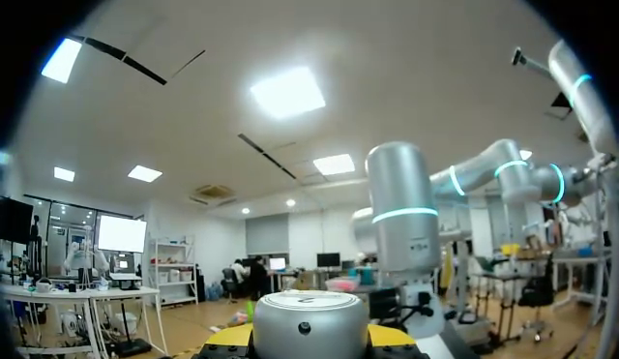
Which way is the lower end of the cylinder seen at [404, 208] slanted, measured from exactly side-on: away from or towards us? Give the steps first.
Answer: Ends: lower [410, 276]; upper [390, 142]
Axis, upper to lower (right, down, forward): x=0.04, y=0.91, z=-0.41
Result: Towards.
